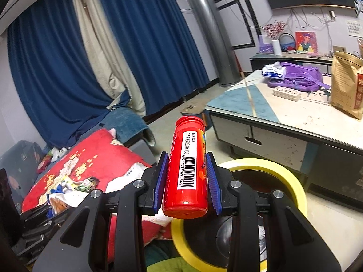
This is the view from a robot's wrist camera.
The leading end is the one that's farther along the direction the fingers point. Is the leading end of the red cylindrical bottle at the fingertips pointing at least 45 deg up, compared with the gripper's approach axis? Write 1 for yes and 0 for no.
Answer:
0
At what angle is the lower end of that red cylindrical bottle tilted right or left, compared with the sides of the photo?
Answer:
3 deg left
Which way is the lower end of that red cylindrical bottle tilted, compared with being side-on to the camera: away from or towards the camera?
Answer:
towards
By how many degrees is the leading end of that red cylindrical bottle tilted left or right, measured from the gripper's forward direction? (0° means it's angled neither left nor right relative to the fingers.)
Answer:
3 deg right
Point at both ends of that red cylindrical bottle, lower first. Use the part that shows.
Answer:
184,219 and 189,116
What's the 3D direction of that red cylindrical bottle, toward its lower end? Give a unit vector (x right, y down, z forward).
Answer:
(-0.07, 0.68, -0.73)
